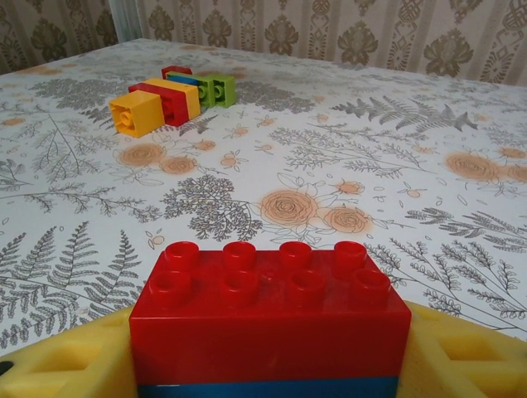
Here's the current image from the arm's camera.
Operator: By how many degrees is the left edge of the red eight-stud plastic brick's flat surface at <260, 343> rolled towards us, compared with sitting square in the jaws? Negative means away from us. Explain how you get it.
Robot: Normal (right, down, forward): x=0.07, y=0.30, z=-0.95
Line between the fingertips: x=1.00, y=-0.02, z=0.00
Result: 4
